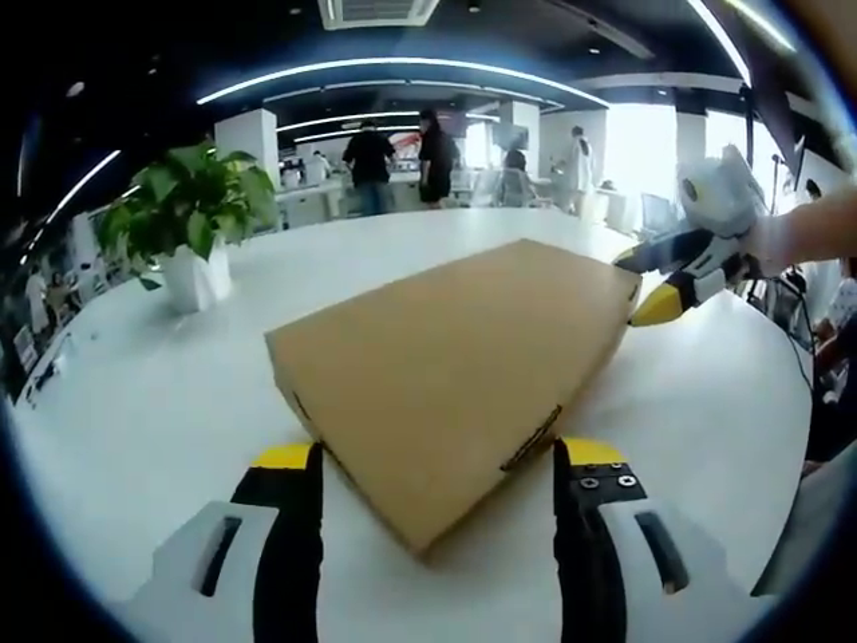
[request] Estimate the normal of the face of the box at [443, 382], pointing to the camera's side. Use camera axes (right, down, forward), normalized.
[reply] (-0.02, -0.84, -0.54)
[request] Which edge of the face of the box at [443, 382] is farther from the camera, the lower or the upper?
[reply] upper
